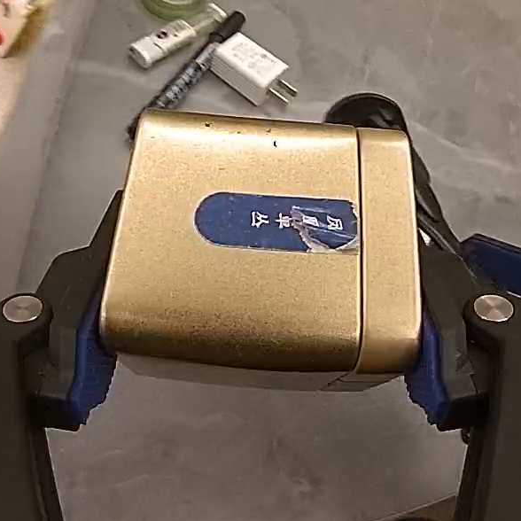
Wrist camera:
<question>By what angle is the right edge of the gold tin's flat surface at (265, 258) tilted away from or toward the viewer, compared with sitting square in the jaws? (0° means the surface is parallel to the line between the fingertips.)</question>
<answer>1° away from the viewer</answer>
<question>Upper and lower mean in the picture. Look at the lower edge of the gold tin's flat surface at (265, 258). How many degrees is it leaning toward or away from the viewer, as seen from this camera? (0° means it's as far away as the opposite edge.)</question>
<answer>16° toward the viewer</answer>
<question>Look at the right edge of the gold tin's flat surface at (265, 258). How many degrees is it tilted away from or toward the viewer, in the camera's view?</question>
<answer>3° away from the viewer</answer>
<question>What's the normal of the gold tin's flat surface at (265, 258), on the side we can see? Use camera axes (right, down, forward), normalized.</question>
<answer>(0.04, -0.28, -0.96)</answer>
